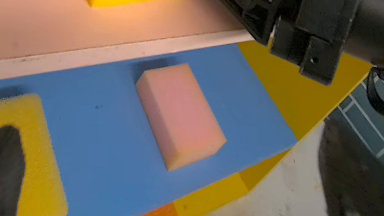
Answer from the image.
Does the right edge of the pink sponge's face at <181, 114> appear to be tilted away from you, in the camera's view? Yes.
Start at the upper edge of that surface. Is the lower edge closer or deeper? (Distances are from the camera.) Closer.
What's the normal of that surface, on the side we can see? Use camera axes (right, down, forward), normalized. (0.47, -0.54, -0.70)
